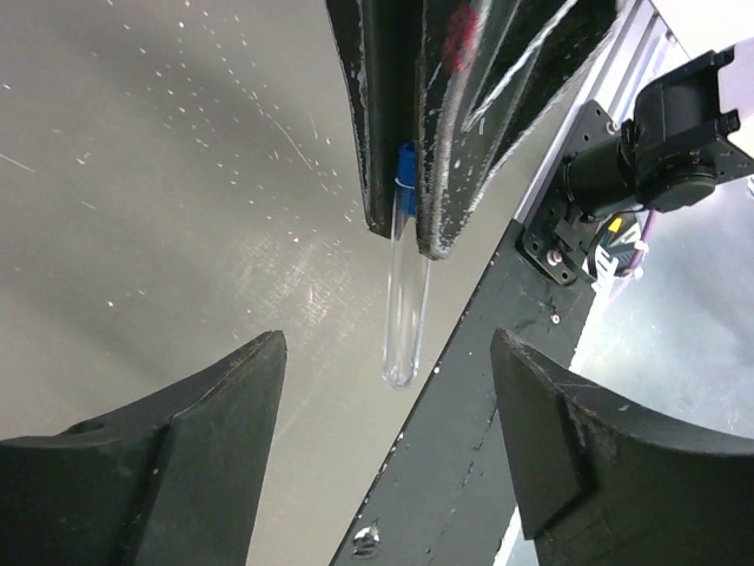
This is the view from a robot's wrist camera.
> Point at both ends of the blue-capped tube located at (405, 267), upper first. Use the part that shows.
(404, 143) and (406, 388)
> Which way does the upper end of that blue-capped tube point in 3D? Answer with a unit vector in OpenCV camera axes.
x=-0.04, y=-0.86, z=-0.50
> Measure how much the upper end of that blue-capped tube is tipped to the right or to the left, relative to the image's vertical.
1° to the left
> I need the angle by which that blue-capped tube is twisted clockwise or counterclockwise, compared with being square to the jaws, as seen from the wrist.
1° counterclockwise
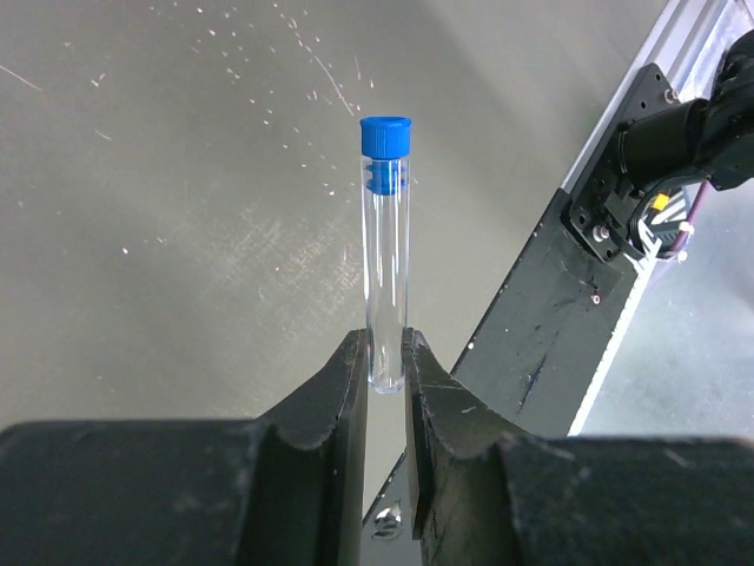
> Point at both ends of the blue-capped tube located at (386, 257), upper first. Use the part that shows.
(386, 117) and (386, 393)
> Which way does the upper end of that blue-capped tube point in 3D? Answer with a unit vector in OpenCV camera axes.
x=-0.01, y=-0.91, z=-0.42
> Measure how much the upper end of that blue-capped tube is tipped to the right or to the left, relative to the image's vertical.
0°
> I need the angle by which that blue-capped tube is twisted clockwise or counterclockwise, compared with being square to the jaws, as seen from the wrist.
1° clockwise
